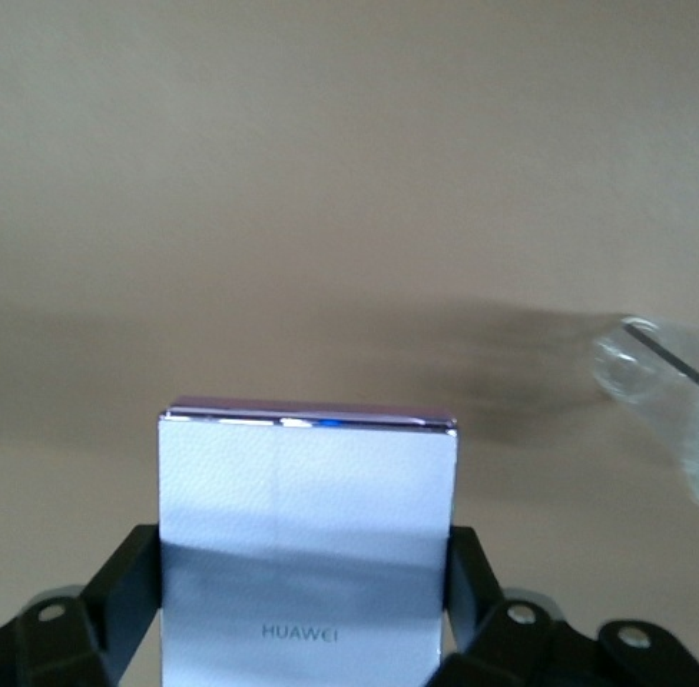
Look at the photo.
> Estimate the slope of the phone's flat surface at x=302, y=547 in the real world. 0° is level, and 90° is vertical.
9°
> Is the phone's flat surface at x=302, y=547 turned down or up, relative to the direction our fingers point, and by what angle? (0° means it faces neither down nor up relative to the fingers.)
0°
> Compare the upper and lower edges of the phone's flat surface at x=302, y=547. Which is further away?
the lower edge
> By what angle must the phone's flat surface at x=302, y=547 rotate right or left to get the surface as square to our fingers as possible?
turn it right by 2°
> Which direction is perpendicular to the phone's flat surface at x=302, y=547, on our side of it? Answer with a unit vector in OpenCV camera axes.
[-0.02, 0.12, -0.99]
